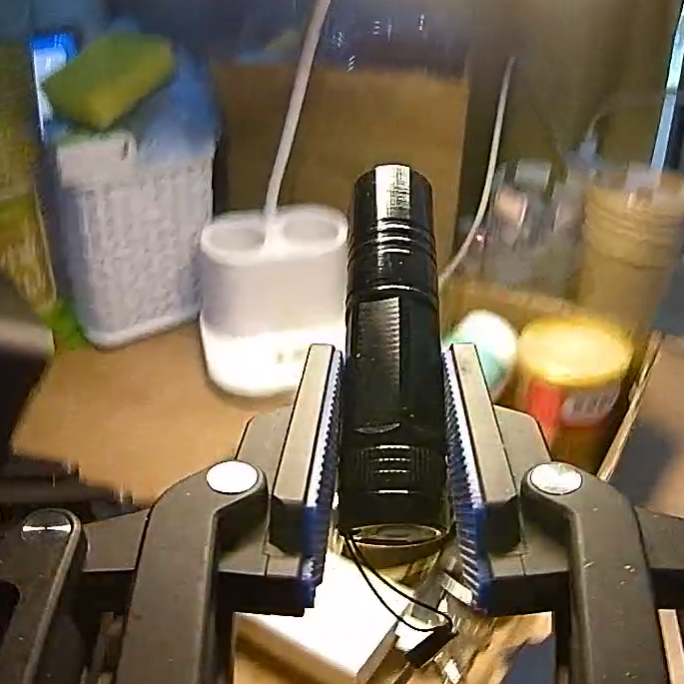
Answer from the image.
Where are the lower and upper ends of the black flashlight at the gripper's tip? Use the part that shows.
(392, 546) and (393, 165)
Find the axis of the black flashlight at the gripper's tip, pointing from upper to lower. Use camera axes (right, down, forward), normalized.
x=-0.05, y=0.89, z=-0.46
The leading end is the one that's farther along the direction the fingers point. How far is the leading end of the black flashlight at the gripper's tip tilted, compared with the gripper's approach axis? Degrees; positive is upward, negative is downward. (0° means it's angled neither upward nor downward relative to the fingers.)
34
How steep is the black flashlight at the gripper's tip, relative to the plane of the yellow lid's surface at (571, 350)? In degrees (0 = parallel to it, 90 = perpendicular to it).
25 degrees.
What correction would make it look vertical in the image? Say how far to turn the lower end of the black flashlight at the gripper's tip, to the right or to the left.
0 degrees.
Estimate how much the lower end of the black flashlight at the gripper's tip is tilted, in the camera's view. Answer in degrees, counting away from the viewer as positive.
-29
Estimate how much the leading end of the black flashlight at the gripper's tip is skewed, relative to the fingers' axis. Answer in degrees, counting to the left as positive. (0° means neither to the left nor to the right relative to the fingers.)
0
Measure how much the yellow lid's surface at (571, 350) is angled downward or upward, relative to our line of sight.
Up by 52 degrees.
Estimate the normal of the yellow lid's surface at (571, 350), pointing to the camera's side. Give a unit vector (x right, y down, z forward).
x=-0.07, y=-0.80, z=-0.60
